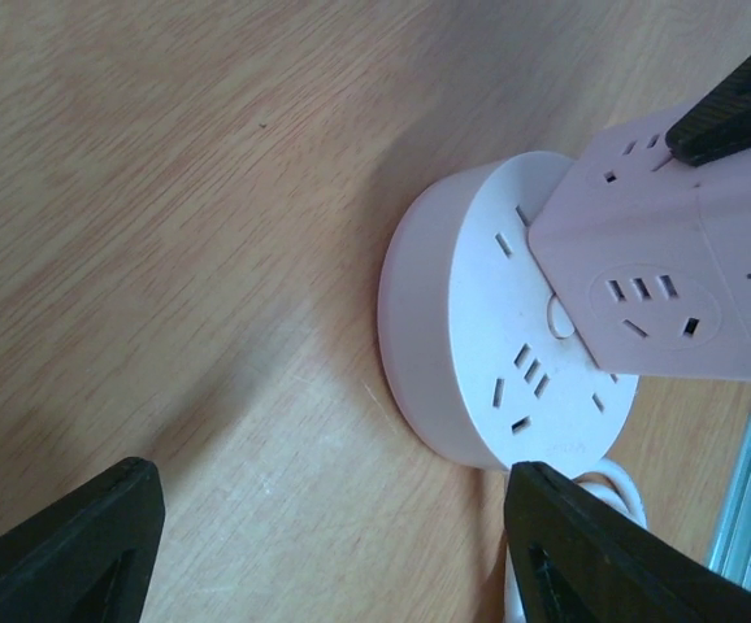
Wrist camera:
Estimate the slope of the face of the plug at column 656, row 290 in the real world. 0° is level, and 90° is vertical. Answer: 89 degrees
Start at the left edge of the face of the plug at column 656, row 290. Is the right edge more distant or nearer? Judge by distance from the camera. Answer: nearer
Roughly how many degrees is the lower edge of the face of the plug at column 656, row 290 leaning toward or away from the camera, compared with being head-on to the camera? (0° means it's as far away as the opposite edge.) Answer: away by 44 degrees
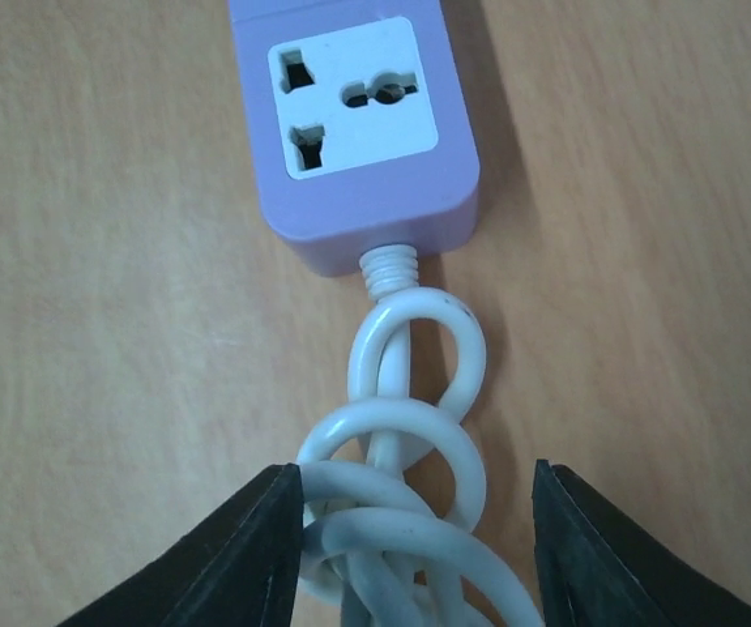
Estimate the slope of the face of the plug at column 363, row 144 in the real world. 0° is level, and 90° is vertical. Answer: 1 degree
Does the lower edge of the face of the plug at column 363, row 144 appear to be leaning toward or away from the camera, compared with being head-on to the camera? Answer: toward
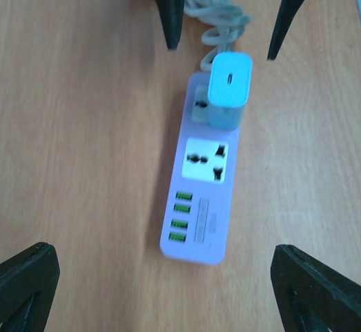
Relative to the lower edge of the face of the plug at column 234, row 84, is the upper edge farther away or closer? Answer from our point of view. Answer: farther away
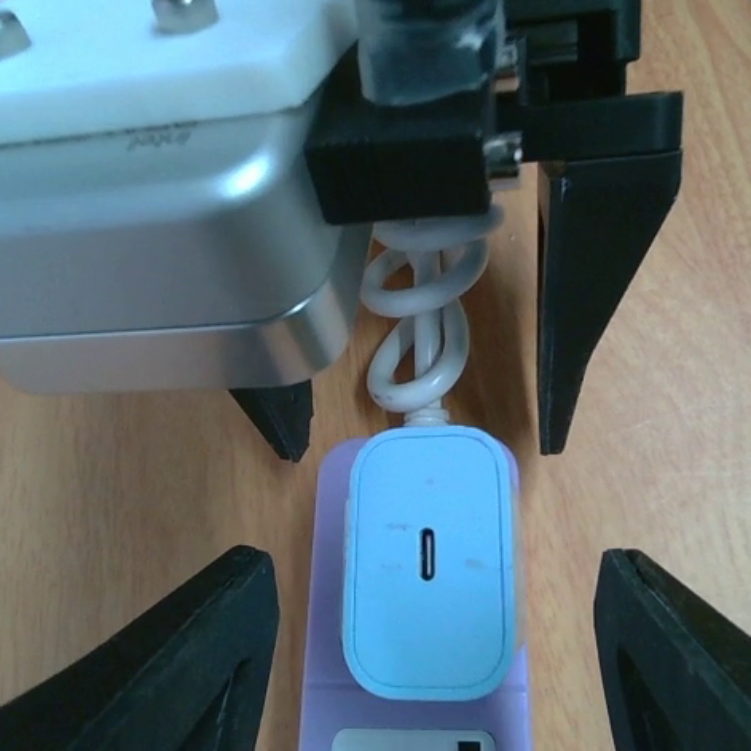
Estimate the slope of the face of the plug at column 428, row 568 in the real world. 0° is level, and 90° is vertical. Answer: 5 degrees
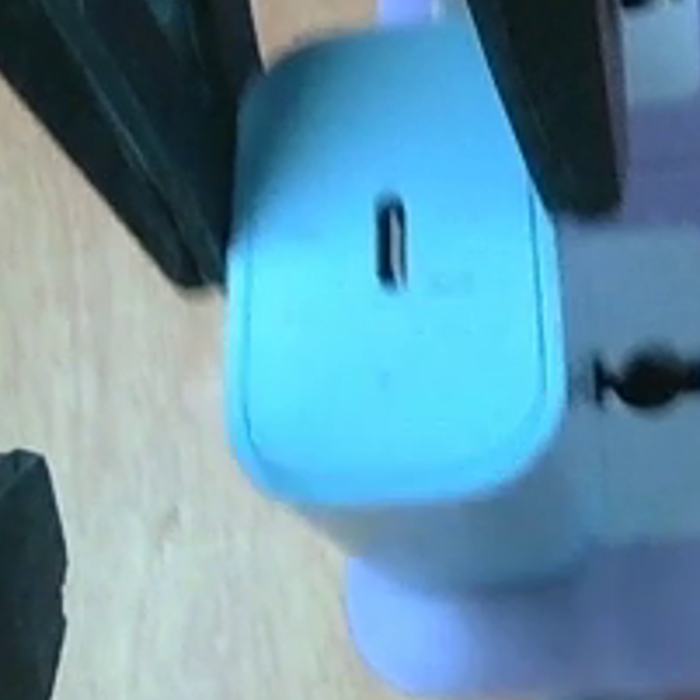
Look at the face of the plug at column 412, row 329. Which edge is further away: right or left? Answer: left
